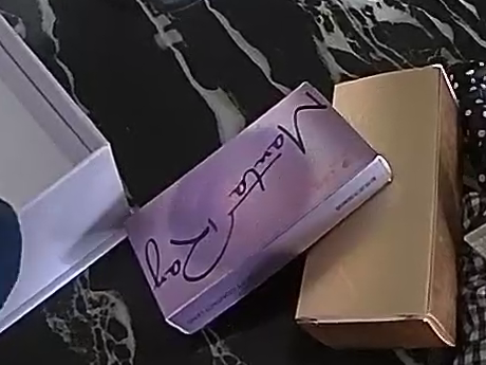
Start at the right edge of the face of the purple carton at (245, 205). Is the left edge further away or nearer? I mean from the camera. further away
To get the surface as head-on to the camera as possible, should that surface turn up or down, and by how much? turn it 31° down
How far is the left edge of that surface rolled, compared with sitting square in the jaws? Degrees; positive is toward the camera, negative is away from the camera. -27
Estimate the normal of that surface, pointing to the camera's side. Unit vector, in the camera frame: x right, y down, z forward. [-0.47, -0.49, -0.74]
